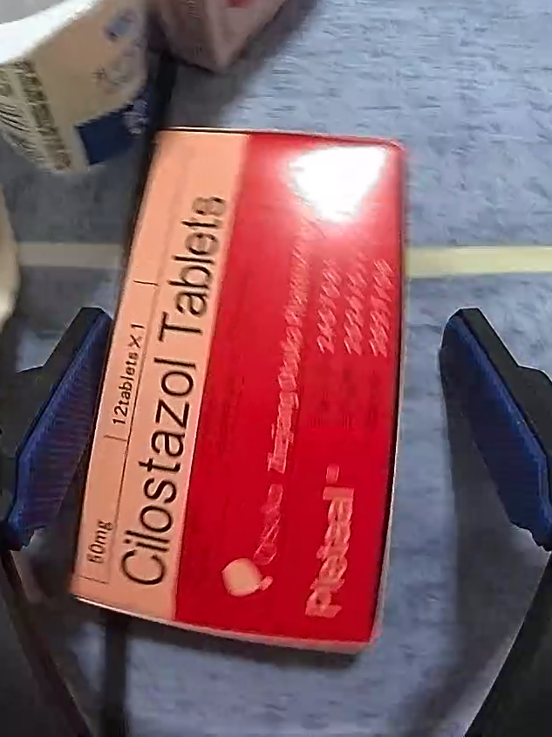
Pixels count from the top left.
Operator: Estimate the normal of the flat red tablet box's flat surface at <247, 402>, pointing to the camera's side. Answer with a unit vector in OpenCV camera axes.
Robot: (-0.06, -0.20, -0.98)
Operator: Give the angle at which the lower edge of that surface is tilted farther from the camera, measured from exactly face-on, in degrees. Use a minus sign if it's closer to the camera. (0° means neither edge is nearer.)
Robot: -8
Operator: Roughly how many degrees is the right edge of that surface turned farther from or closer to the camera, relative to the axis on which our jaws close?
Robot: closer by 4°
